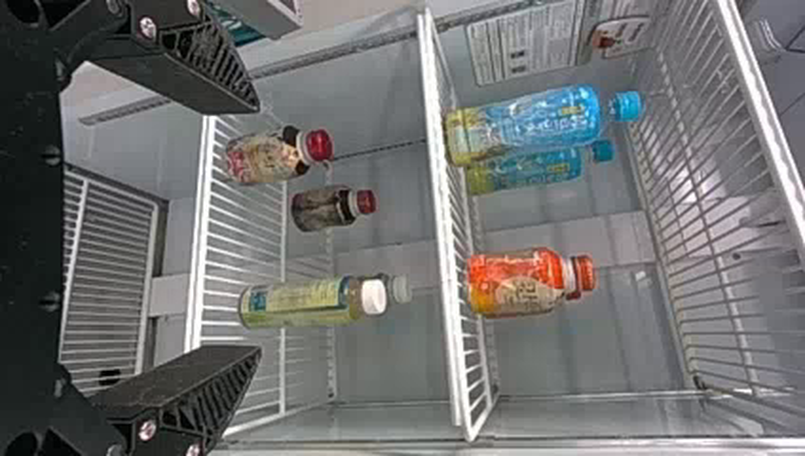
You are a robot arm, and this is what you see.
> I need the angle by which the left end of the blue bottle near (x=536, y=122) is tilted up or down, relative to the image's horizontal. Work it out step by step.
Ends: left (x=445, y=136); right (x=640, y=106)
Result: Down by 9 deg
